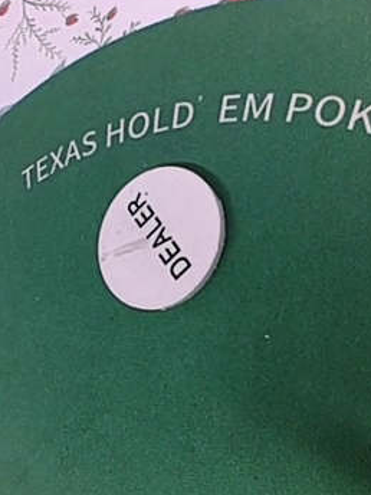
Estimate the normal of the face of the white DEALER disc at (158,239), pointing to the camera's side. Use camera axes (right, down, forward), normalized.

[-0.50, -0.22, -0.84]

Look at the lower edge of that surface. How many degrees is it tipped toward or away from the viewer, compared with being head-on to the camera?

16° toward the viewer

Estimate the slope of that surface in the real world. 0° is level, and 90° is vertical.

1°

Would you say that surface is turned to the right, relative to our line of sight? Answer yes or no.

no

